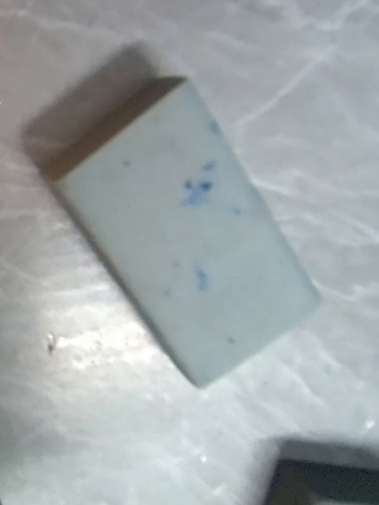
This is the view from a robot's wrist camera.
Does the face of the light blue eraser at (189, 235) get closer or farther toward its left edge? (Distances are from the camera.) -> closer
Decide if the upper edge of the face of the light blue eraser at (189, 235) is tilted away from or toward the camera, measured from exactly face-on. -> toward the camera
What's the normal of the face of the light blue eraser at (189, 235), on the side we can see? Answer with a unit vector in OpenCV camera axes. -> (0.45, 0.35, -0.82)
